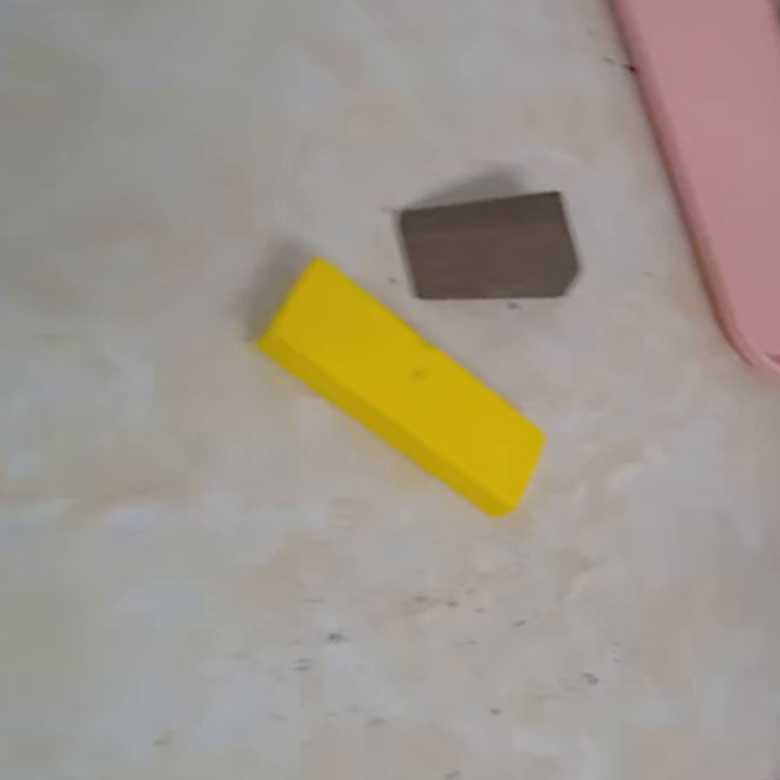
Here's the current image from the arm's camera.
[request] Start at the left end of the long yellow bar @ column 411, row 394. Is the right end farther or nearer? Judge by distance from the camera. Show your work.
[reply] Ends: right column 529, row 485; left column 285, row 296
Axis, left to right (right, down, forward): (0.79, 0.58, 0.22)
Result: Farther.
